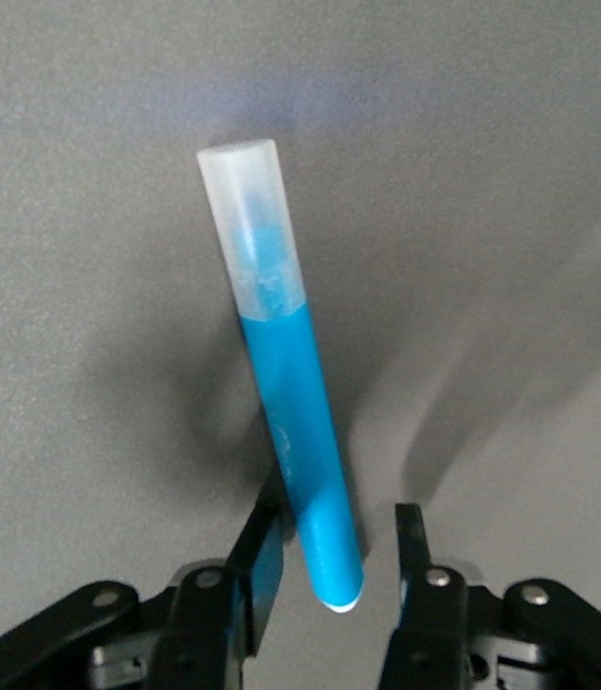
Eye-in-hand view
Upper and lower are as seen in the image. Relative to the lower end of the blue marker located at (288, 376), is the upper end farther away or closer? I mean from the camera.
closer
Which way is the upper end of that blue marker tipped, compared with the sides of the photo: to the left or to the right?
to the left
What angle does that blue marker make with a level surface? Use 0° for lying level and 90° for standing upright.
0 degrees
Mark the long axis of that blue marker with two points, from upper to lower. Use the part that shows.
(230, 145) and (347, 611)
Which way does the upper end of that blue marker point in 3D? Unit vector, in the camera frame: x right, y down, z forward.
x=-0.20, y=-0.88, z=-0.44
